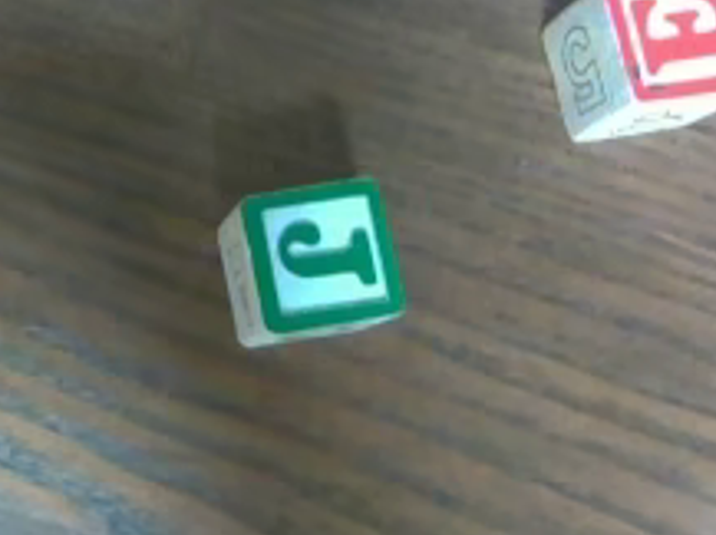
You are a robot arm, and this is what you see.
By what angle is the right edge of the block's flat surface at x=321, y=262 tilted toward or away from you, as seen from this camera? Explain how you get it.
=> Normal (right, down, forward): [0.26, -0.15, -0.95]
Result: 14 degrees away from me
